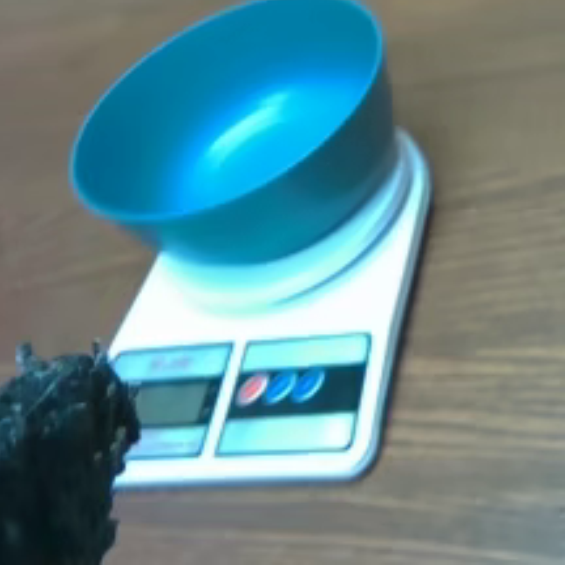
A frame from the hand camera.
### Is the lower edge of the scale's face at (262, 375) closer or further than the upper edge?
closer

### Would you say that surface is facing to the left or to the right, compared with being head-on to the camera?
to the left

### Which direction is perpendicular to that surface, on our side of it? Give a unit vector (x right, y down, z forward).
(-0.46, -0.52, -0.72)

